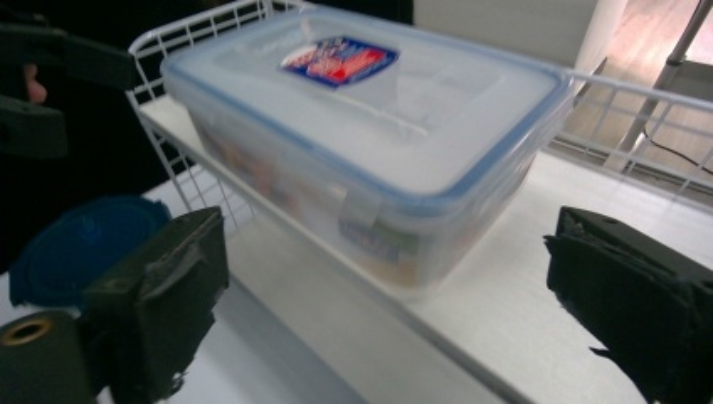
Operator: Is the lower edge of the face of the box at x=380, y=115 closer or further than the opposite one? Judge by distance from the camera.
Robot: closer
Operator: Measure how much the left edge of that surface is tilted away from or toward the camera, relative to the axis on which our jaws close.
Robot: away by 2°
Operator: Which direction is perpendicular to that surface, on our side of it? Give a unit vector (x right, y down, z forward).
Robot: (-0.03, -0.70, -0.71)
